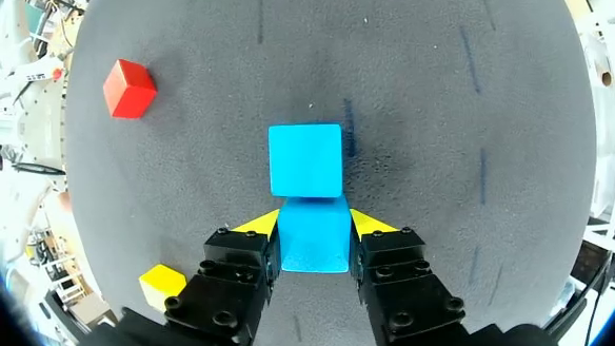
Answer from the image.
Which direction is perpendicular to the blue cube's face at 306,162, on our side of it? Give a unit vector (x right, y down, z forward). (-0.15, 0.17, -0.97)
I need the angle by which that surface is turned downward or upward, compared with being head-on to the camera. 7 degrees downward.
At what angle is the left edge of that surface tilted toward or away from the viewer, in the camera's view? 9 degrees away from the viewer.
